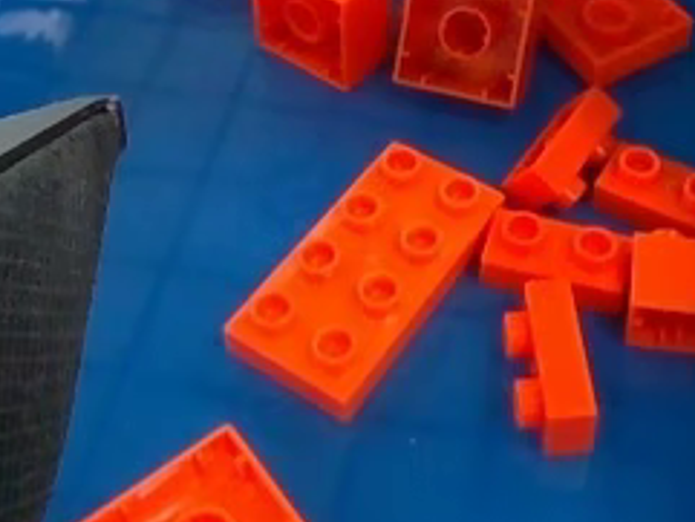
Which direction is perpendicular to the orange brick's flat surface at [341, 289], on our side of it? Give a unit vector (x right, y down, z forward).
(-0.06, -0.58, -0.81)
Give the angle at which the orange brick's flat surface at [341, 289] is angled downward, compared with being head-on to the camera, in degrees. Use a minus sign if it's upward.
-34
